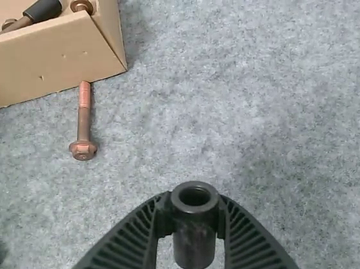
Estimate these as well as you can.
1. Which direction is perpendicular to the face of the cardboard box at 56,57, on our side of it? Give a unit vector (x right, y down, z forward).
x=0.17, y=0.88, z=-0.44
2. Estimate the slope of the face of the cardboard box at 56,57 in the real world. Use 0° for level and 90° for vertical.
90°.
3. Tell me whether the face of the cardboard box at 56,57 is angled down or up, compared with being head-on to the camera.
Down.
